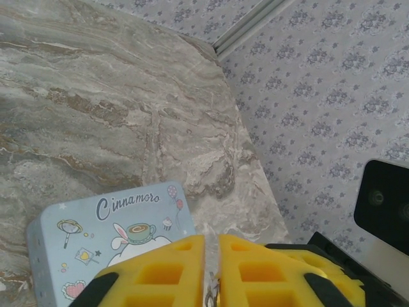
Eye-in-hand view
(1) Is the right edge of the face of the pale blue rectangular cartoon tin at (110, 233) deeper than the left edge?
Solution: Yes
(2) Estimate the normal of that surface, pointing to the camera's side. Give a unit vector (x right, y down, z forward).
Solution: [0.69, -0.36, -0.63]
